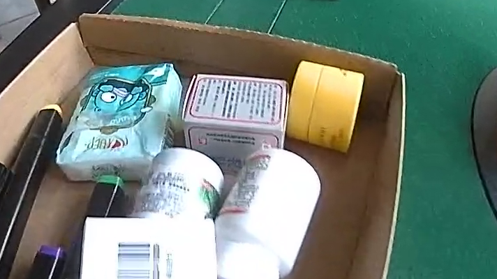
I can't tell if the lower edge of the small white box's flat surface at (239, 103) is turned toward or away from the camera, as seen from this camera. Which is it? toward
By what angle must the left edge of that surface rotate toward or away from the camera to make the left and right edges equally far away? 0 degrees
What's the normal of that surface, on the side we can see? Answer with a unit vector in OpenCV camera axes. (0.02, -0.68, -0.74)
